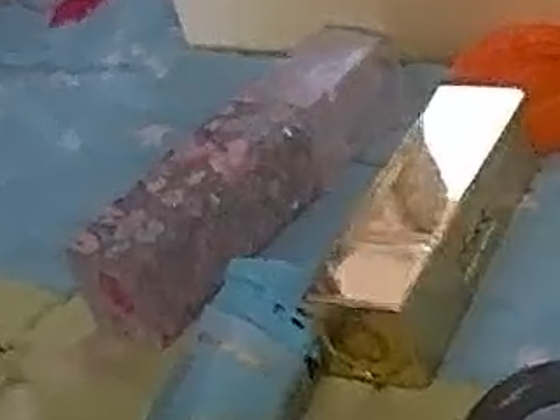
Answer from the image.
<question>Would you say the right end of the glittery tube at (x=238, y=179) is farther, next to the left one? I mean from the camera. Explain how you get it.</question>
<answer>Ends: right (x=387, y=48); left (x=96, y=318)
Axis, left to right (right, down, forward): x=0.63, y=-0.60, z=0.49
Result: Yes.</answer>
